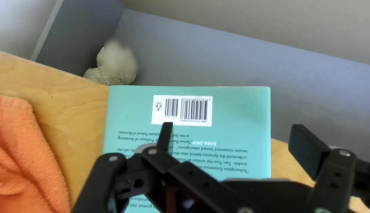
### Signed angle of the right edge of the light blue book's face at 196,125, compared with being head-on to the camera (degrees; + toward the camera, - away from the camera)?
8

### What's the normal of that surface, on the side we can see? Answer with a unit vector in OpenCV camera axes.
(-0.20, -0.18, -0.96)

